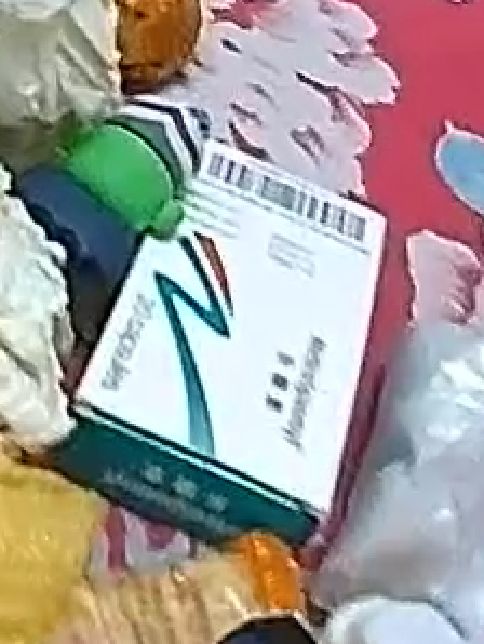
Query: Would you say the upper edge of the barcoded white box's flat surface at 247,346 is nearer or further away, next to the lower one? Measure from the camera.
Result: Further away.
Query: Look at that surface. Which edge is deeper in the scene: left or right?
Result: Right.
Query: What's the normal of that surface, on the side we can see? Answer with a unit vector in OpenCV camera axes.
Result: [0.37, -0.67, -0.64]
